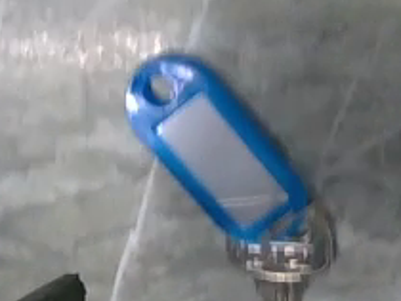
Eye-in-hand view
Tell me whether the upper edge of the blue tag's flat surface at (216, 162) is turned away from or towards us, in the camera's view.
Towards

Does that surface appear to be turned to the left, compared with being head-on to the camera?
Yep

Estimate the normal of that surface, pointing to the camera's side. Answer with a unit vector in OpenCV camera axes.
x=-0.23, y=0.44, z=-0.87

